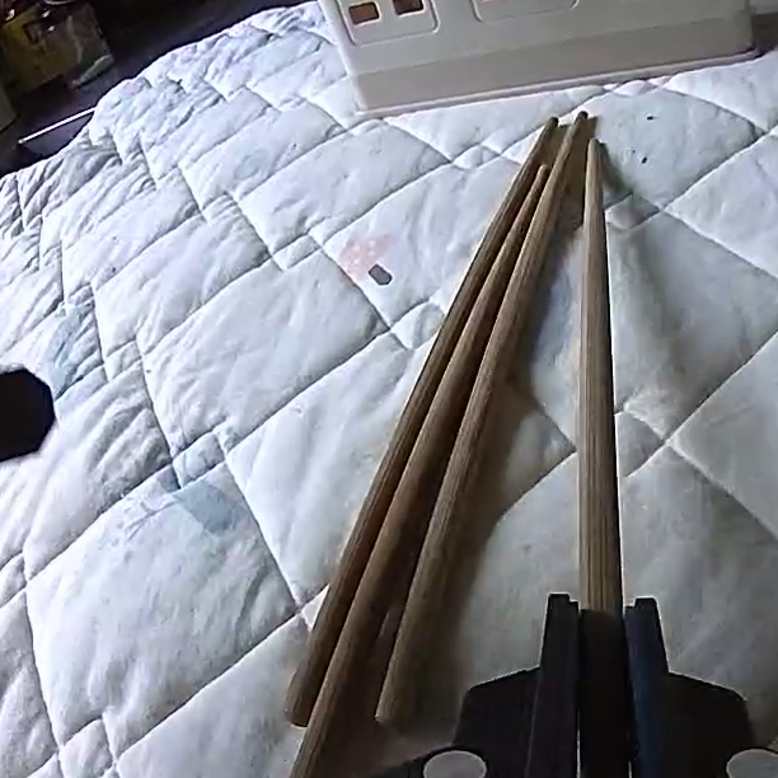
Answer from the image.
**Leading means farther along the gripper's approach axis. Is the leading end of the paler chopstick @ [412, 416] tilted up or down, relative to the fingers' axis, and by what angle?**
36° up.

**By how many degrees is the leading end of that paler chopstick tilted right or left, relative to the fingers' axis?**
14° right.

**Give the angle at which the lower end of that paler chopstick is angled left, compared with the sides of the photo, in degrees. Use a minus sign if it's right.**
23

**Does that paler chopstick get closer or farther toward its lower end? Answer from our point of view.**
Closer.

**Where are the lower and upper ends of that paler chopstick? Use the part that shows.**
[291, 722] and [553, 117]

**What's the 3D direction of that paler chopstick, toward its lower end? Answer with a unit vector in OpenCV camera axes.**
[-0.35, 0.73, -0.59]

